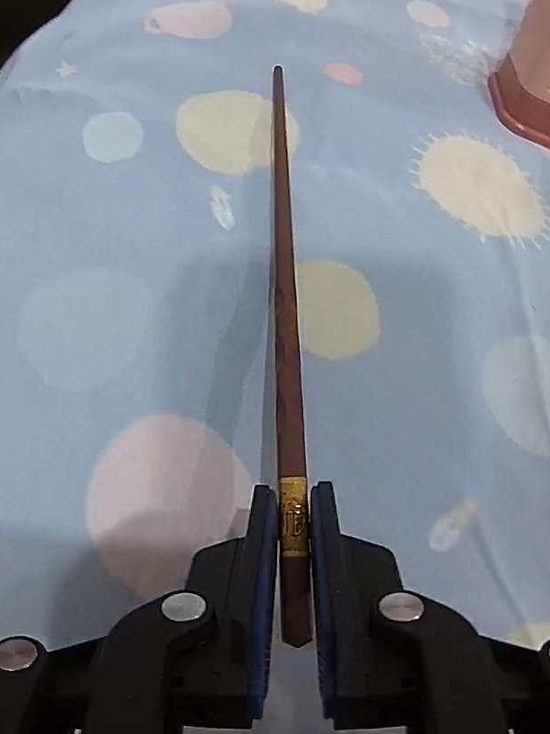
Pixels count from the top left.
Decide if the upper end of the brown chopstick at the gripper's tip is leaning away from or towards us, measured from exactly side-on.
away from us

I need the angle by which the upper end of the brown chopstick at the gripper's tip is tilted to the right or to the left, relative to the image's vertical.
2° to the left

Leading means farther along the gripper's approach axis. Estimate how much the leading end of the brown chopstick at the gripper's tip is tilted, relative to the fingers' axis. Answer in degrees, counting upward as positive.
40

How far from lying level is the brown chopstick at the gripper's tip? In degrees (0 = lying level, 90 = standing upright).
7°

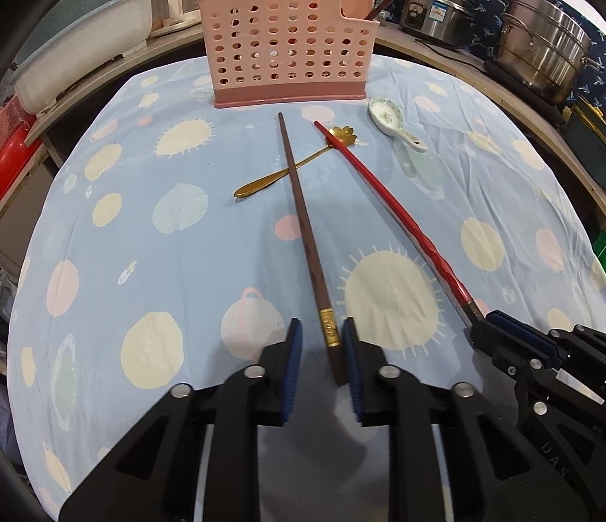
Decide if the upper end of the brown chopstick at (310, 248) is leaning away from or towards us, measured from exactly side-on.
away from us

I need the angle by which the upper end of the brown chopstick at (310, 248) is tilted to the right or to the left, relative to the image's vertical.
13° to the left

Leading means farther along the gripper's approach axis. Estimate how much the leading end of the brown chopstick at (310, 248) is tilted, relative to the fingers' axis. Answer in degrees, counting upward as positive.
48

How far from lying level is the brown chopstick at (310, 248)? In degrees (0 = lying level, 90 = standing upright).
1°

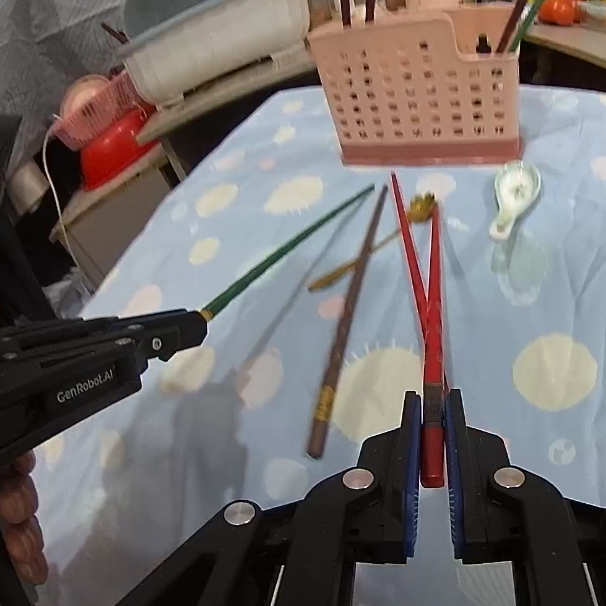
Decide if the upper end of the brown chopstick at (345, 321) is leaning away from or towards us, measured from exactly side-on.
away from us

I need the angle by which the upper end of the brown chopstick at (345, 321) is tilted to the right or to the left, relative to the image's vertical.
15° to the right

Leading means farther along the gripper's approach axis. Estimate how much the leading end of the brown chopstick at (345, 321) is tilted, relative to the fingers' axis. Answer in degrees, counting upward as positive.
35

